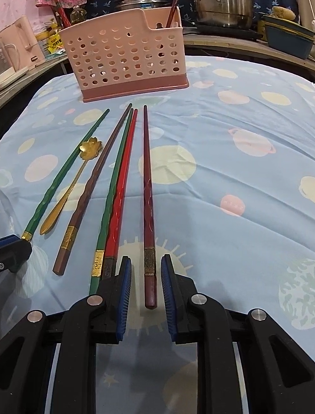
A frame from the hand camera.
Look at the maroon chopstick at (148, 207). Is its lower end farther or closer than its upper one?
Closer
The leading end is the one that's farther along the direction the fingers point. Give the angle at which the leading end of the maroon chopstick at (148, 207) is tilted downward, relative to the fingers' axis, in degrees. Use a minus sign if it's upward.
-43
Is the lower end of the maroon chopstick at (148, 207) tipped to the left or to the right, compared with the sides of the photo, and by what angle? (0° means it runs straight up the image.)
Right by 2 degrees
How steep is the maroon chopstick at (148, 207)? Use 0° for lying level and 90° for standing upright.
0 degrees
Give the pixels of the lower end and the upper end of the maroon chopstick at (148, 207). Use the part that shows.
(151, 309) and (145, 105)
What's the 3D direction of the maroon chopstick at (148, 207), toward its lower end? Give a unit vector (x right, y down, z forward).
[0.05, 0.82, -0.56]
